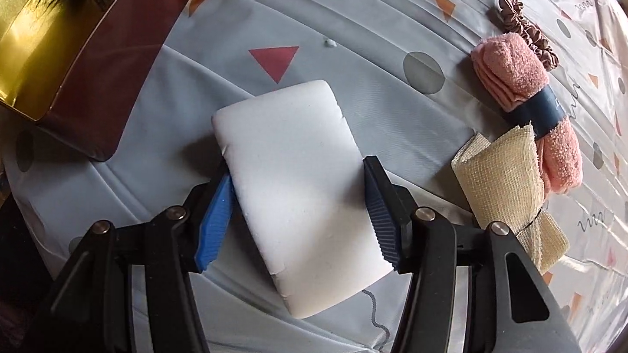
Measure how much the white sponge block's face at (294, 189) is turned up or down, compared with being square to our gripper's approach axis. 39° up
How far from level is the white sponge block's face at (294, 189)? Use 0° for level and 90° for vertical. 5°
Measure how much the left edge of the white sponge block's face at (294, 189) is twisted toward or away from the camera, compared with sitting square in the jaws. 8° toward the camera
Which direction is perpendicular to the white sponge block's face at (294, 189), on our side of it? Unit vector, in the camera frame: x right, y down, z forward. [0.19, -0.11, -0.98]
